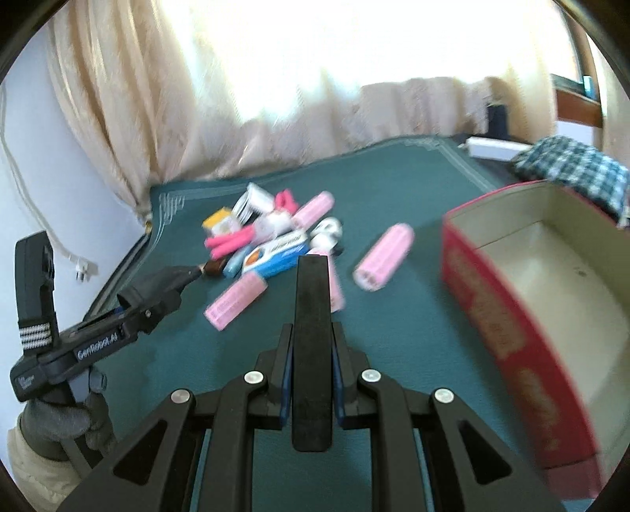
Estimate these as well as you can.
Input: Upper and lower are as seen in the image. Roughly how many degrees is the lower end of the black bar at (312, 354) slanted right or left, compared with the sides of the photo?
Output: 1 degree left.
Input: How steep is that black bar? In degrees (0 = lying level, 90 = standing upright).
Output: 10 degrees.
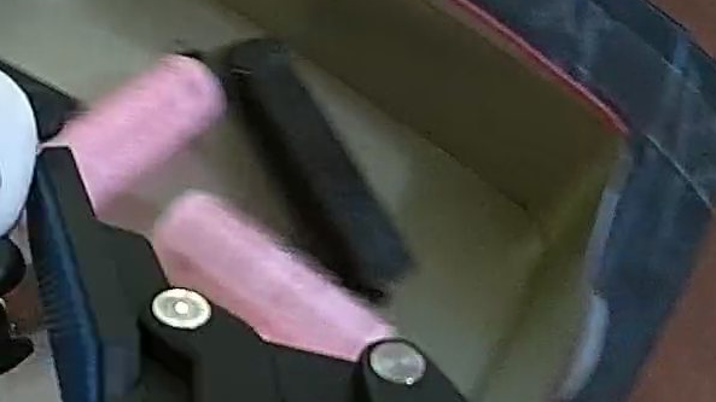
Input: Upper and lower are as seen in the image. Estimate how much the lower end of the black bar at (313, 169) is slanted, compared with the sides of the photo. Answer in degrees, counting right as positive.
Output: 31
